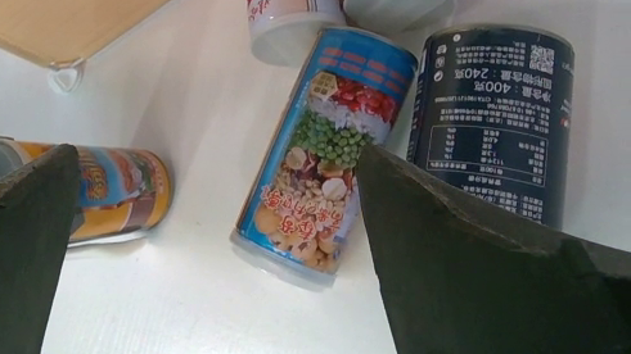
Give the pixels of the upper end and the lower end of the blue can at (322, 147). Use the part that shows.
(366, 31) and (278, 264)
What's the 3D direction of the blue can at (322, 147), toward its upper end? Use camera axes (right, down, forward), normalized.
x=0.36, y=-0.93, z=0.04
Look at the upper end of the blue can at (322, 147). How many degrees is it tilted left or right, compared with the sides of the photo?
21° right
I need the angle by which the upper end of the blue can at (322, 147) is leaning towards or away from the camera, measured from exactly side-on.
6° away
